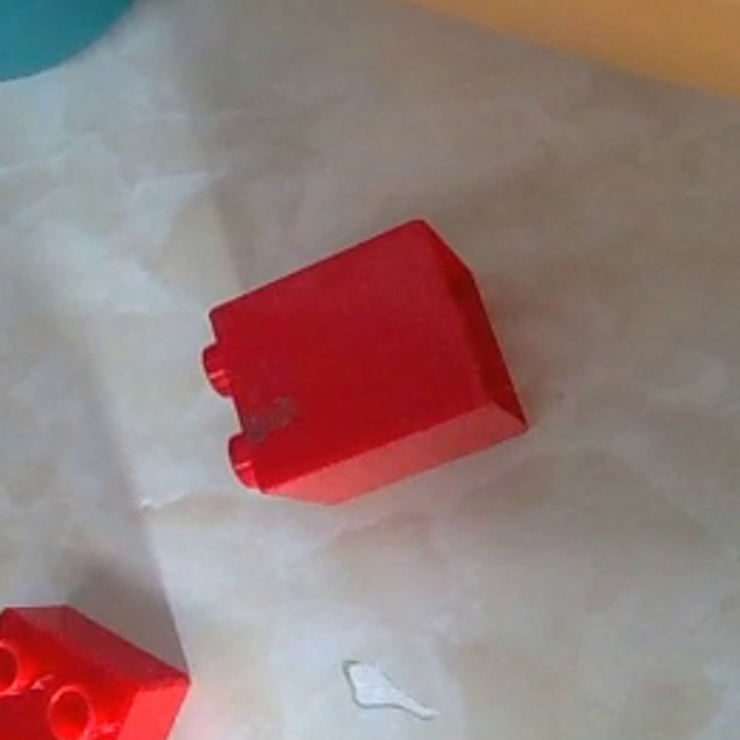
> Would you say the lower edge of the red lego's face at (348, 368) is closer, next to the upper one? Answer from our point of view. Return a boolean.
True
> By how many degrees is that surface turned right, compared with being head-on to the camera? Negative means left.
-19
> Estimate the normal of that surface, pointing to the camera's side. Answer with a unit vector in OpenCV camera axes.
(-0.30, -0.17, -0.94)
